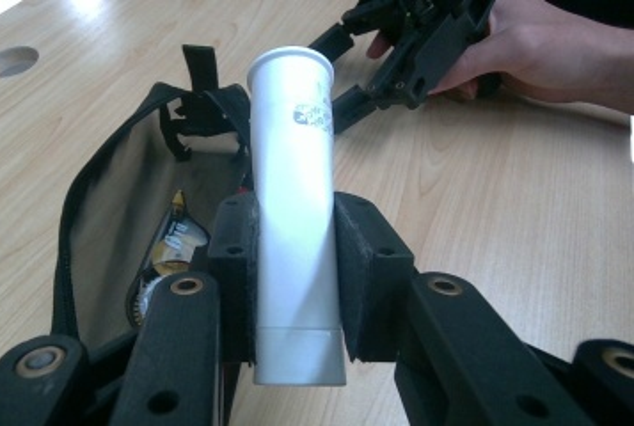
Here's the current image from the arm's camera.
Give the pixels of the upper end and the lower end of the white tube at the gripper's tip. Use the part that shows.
(283,47) and (299,384)
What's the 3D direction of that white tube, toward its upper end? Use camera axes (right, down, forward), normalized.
[-0.07, -0.94, 0.33]
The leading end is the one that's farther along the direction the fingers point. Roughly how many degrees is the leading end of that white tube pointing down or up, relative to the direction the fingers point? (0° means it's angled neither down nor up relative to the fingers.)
52° up.
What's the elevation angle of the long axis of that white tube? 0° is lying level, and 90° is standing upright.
15°.
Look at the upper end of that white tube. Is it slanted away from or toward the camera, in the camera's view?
Away.
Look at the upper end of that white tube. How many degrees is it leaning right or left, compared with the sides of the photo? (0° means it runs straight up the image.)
3° left.
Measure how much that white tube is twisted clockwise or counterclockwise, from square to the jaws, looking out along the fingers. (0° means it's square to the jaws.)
1° counterclockwise.
